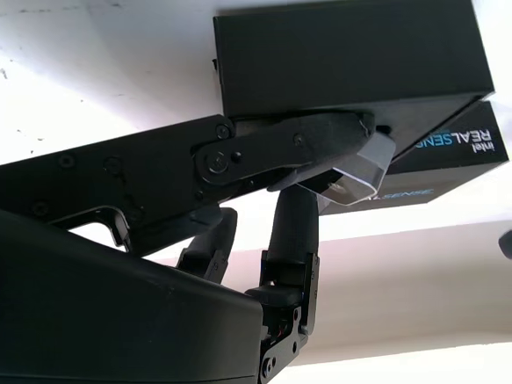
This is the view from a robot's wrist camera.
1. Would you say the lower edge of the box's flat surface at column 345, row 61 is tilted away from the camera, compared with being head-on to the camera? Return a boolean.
False
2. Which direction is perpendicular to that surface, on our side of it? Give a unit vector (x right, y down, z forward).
x=0.04, y=-0.32, z=-0.95
